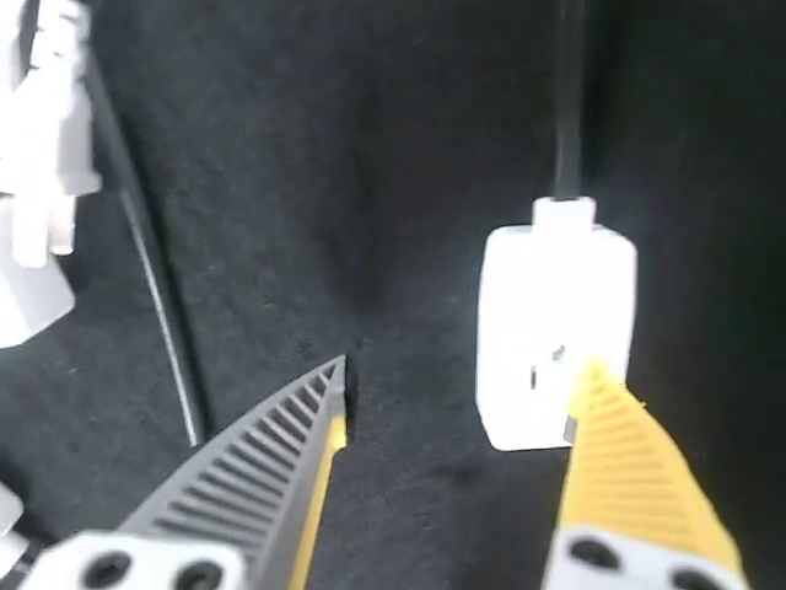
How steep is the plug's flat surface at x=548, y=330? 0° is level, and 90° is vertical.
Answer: 6 deg
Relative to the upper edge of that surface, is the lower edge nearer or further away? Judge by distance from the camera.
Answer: further away
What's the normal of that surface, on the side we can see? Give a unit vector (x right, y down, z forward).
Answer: [-0.04, 0.25, -0.97]
